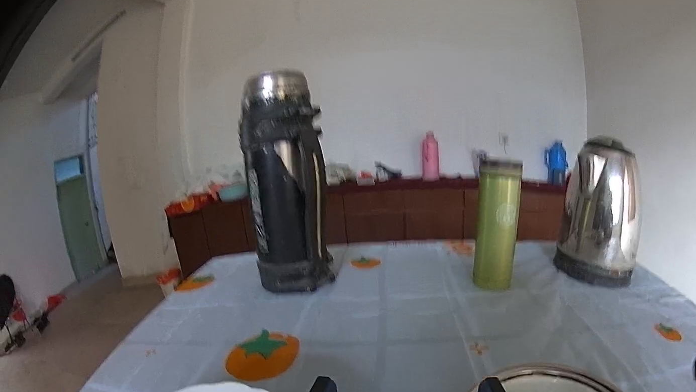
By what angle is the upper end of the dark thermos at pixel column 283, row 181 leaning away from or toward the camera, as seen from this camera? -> 3 degrees toward
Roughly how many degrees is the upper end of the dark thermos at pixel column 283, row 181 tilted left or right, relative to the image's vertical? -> 4 degrees left
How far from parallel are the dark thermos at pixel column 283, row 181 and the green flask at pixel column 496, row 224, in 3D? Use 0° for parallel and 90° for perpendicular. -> 1 degree
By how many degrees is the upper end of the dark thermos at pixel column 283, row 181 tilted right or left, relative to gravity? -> 2 degrees right
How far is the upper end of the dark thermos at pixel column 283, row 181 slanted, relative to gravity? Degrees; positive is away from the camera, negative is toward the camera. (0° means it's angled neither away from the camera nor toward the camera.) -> 1
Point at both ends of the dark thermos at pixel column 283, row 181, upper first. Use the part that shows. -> column 280, row 69 and column 296, row 294
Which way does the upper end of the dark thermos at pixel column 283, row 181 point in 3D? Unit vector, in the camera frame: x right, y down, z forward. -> x=-0.06, y=-0.99, z=-0.12
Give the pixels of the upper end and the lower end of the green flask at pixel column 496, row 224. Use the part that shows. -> column 502, row 159 and column 488, row 290
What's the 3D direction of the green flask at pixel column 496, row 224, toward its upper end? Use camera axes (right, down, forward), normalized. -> x=-0.04, y=-0.99, z=-0.12
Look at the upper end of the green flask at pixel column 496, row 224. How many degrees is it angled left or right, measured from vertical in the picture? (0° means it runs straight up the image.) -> 6 degrees right
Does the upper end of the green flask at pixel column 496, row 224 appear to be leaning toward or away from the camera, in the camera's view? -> Toward
